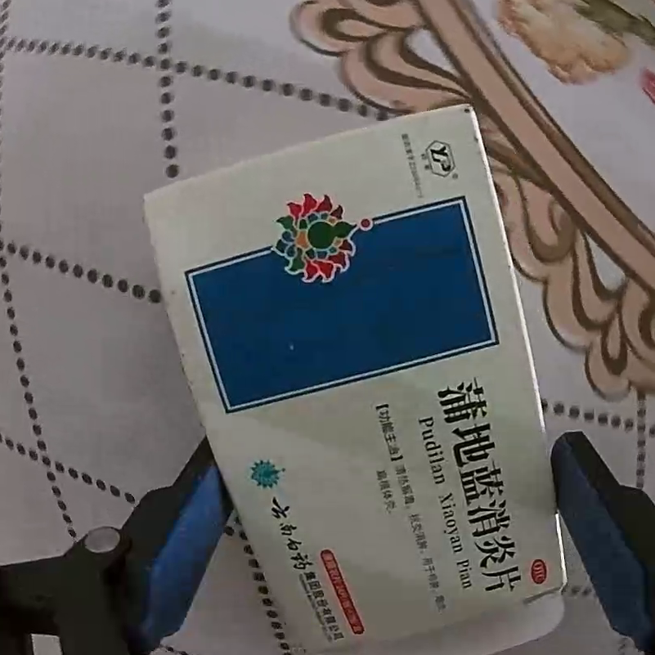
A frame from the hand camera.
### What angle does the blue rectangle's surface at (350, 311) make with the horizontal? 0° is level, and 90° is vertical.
3 degrees

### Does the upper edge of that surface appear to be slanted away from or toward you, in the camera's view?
Toward

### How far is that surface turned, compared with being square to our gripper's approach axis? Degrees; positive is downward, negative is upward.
-8

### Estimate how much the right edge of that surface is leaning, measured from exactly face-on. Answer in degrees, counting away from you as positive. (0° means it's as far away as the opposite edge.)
-1

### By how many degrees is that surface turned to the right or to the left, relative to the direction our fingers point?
Right by 3 degrees

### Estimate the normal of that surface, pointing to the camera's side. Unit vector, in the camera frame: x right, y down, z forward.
x=-0.07, y=0.18, z=-0.98

